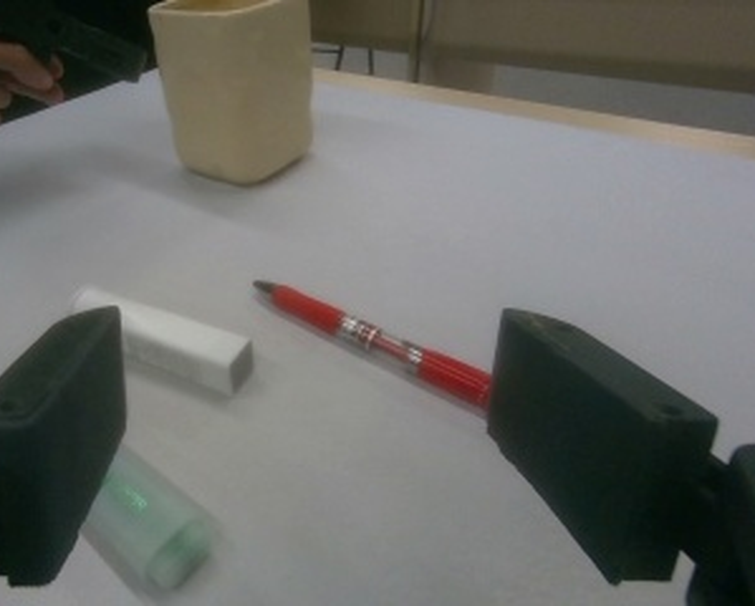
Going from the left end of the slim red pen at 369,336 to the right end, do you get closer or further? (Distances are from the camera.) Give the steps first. Ends: right 492,393; left 255,284
Axis, left to right (right, down, forward): (0.84, 0.36, -0.41)
Result: closer
